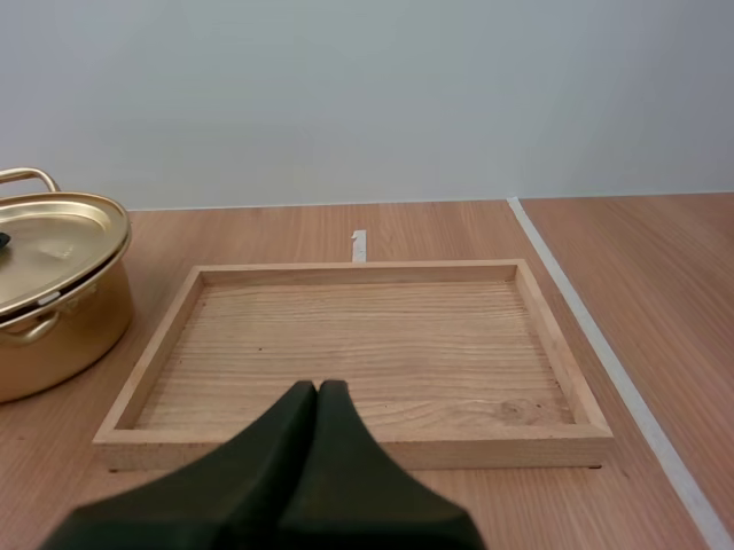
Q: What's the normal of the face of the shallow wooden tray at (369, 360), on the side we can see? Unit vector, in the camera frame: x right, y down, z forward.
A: (-0.04, -0.81, -0.59)
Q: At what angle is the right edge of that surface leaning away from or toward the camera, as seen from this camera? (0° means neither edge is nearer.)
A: 3° toward.
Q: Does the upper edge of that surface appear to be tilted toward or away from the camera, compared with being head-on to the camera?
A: Away.
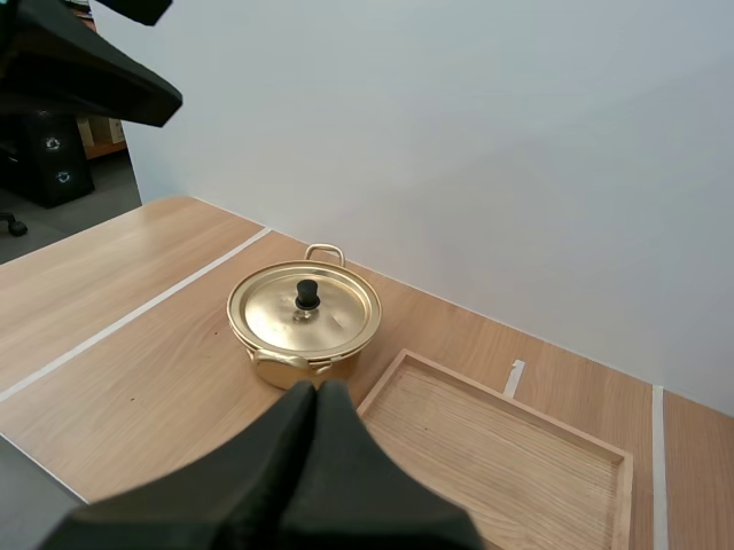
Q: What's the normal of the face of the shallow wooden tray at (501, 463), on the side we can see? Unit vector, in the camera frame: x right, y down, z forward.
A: (0.10, -0.81, -0.58)
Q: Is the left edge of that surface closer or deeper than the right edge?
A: Closer.
